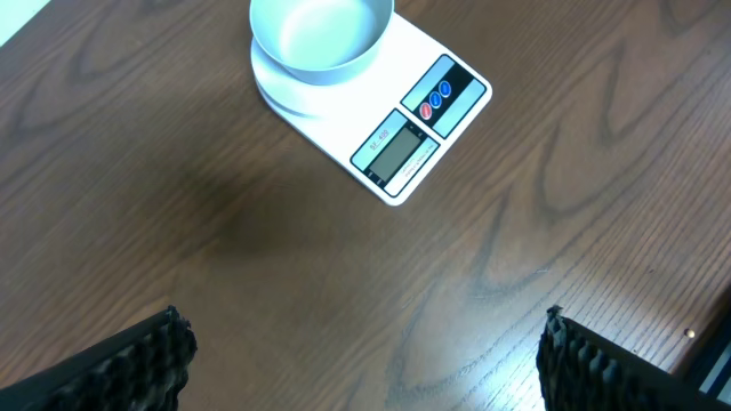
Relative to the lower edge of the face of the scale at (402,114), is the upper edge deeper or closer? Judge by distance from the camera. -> Deeper.
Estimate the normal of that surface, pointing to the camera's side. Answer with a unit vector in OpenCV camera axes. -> (0.03, -0.13, -0.99)
